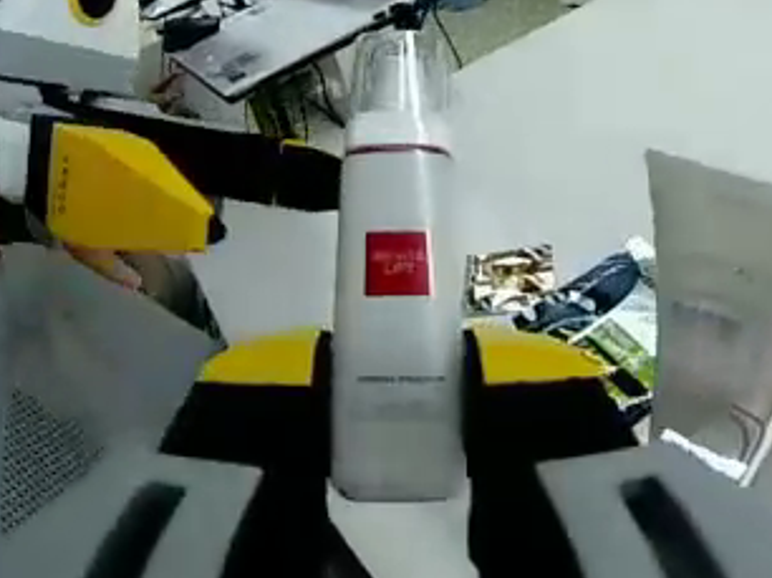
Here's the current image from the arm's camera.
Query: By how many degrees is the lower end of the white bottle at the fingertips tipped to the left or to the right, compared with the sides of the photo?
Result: to the left by 1 degree
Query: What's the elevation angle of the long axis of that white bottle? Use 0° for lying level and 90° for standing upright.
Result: 29 degrees
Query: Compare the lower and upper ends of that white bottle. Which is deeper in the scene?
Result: the upper end
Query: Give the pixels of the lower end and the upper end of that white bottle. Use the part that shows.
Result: (394,502) and (405,33)
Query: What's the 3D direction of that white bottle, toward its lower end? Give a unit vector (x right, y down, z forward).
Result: [-0.03, 0.96, -0.27]
